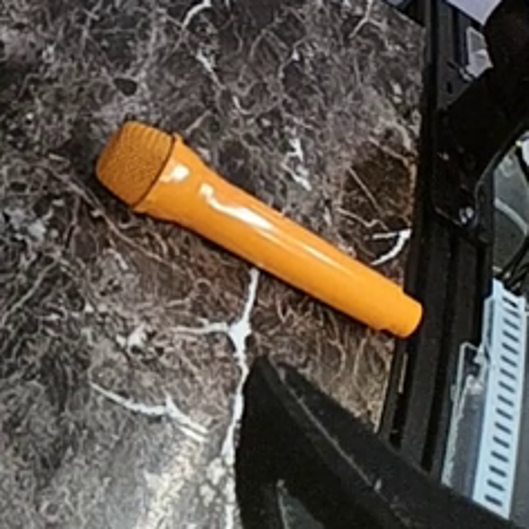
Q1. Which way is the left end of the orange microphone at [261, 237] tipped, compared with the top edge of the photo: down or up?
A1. Up.

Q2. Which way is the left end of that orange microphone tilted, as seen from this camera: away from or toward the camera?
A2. Toward.

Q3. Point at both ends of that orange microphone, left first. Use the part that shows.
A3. [105, 147] and [417, 325]

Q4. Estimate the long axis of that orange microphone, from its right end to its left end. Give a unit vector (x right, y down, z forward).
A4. [-0.78, -0.44, -0.44]

